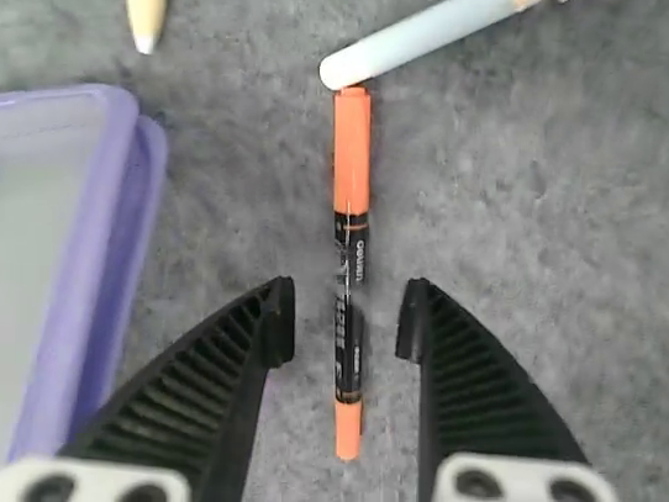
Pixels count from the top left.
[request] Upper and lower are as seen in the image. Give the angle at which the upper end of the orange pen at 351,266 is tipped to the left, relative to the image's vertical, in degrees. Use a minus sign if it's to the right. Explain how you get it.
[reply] Ends: upper 352,88; lower 349,459
Result: 0
